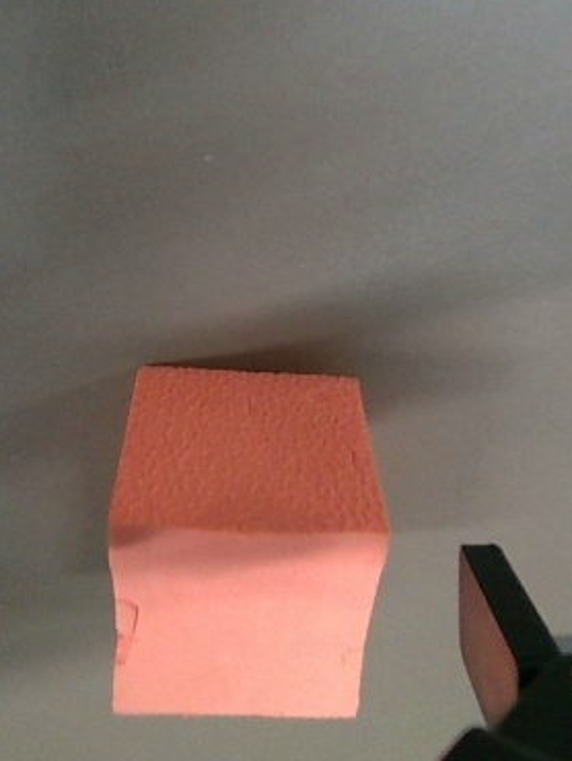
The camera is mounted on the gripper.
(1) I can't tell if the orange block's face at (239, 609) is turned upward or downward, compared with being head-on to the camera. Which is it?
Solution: Down.
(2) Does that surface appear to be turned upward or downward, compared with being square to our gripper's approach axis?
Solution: Down.
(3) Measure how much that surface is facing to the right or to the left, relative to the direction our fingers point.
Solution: Left by 1 deg.
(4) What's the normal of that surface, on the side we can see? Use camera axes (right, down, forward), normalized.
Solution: [0.00, 0.57, -0.82]
